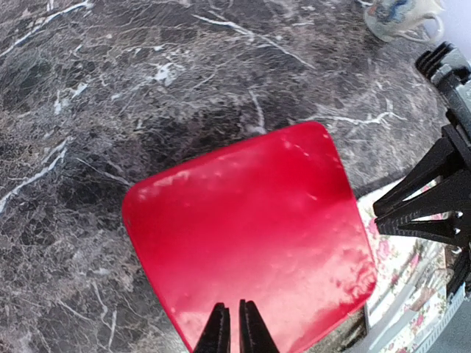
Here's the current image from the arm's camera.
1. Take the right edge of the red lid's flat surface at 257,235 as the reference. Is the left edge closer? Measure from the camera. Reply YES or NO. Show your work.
Normal (right, down, forward): [0.29, -0.15, -0.94]
Result: YES
